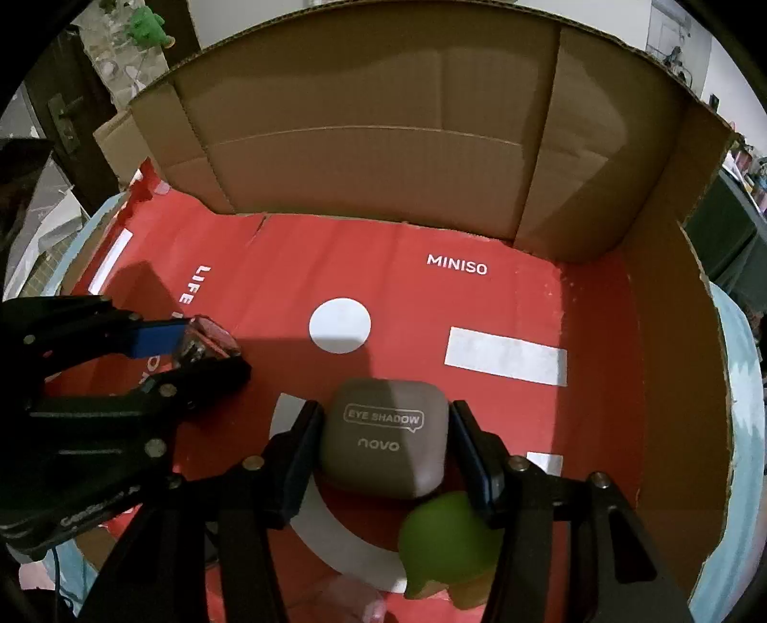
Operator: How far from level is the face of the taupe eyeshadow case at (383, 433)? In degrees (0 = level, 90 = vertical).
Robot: 10 degrees
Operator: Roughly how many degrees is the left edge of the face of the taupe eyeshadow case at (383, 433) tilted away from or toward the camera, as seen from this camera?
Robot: Away by 3 degrees
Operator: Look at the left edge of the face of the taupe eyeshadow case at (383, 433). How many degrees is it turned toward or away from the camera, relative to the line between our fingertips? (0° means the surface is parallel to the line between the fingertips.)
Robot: Away by 3 degrees
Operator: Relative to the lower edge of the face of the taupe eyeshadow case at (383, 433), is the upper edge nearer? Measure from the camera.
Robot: No
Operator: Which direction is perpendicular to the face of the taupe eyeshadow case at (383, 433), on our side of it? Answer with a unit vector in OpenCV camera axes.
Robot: (-0.06, -0.65, -0.76)
